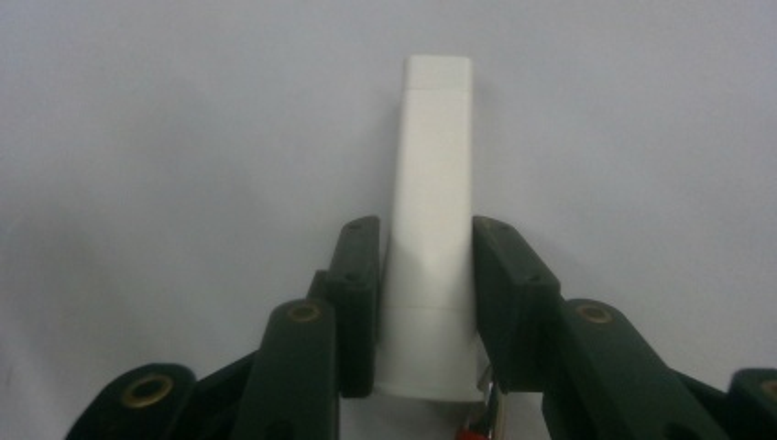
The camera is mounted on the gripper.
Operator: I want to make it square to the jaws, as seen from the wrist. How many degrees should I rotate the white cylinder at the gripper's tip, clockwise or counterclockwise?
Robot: Turn it 5° counterclockwise.
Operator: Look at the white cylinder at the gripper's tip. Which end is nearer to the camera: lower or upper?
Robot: Lower.
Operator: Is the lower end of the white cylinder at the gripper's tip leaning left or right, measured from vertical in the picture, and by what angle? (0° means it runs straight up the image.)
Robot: 3° left.
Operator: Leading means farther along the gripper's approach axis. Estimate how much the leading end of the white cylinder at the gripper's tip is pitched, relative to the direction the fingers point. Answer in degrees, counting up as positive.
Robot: 57
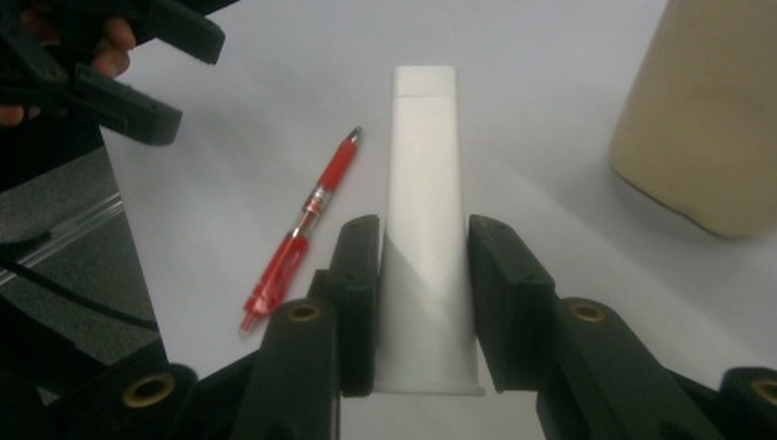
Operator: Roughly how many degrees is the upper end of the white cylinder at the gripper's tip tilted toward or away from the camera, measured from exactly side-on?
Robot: 25° away.
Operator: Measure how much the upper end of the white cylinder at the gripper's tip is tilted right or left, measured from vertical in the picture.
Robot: 2° left.
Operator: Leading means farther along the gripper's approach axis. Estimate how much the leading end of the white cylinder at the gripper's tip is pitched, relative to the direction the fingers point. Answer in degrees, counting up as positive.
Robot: 50
